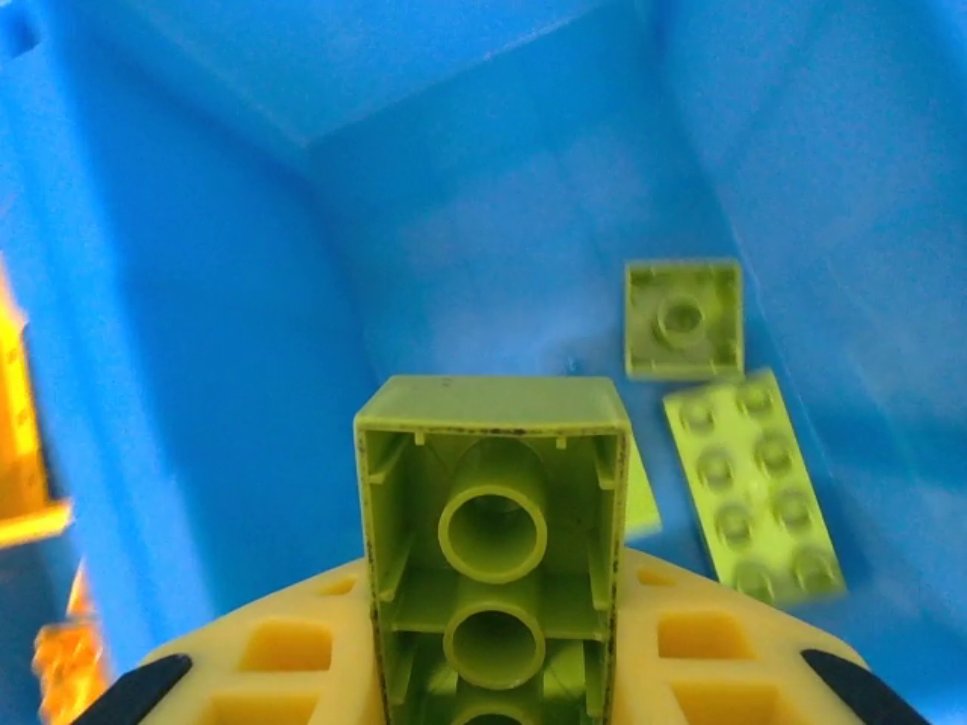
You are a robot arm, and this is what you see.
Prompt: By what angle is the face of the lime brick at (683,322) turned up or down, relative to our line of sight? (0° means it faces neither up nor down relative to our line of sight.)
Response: up by 6 degrees

